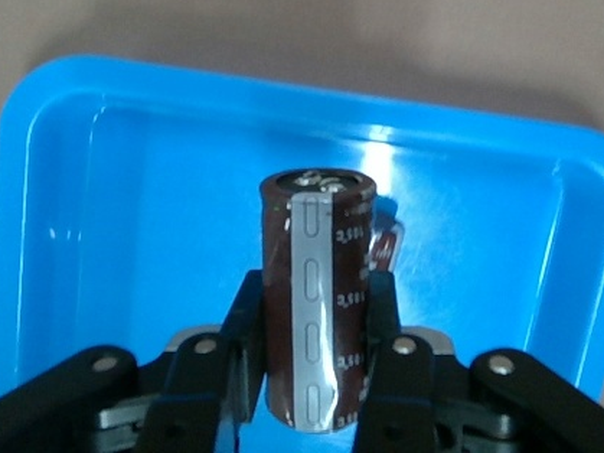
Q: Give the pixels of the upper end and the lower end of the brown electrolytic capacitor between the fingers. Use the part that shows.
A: column 310, row 169 and column 317, row 432
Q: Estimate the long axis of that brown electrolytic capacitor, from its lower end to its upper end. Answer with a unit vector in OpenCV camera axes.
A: x=-0.03, y=-0.96, z=-0.27
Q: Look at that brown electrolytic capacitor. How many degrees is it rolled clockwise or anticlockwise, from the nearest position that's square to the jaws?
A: 0°.
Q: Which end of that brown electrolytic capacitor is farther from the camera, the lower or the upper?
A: The lower end.
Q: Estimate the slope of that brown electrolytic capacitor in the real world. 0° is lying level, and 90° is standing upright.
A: 6°.
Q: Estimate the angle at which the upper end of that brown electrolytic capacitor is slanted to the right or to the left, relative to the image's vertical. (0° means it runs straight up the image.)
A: To the left by 1°.
